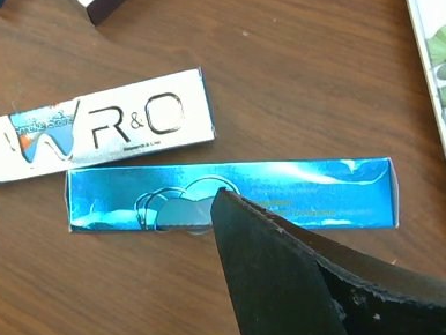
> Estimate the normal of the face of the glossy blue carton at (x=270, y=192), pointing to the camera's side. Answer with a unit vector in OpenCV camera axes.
x=0.05, y=-0.04, z=-1.00
